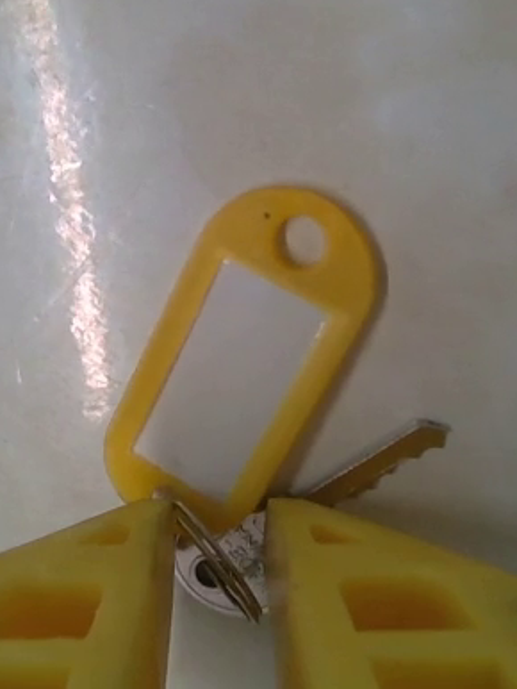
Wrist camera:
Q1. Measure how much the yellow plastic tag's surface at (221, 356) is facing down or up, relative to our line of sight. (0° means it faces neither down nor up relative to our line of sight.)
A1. 22° down

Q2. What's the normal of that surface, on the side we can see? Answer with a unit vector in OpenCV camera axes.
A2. (-0.17, 0.36, -0.92)

